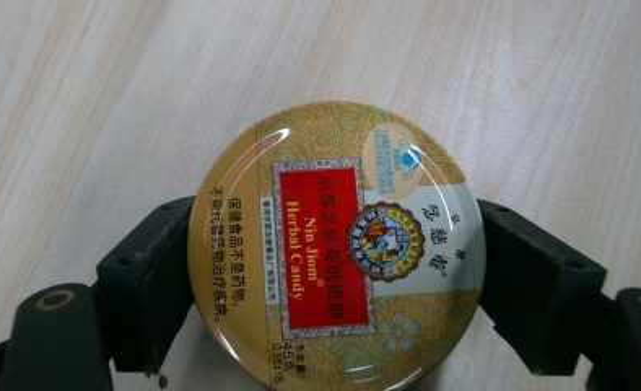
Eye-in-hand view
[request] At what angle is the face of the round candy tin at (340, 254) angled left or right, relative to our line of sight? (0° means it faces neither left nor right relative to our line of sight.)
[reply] 8 deg right
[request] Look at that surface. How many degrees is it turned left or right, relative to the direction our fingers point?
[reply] 1 deg right
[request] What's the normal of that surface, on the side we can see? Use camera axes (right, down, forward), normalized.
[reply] (0.08, -0.15, -0.99)
